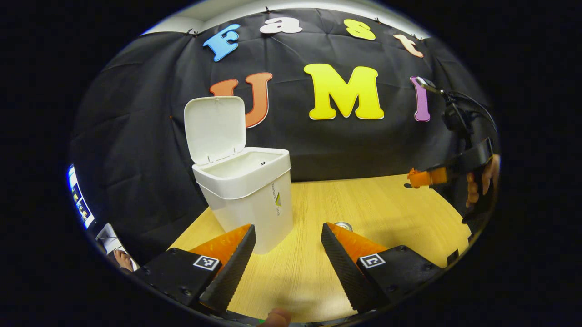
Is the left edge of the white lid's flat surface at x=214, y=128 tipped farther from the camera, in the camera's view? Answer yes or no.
no

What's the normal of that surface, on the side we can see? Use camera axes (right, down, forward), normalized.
(0.85, 0.19, -0.49)

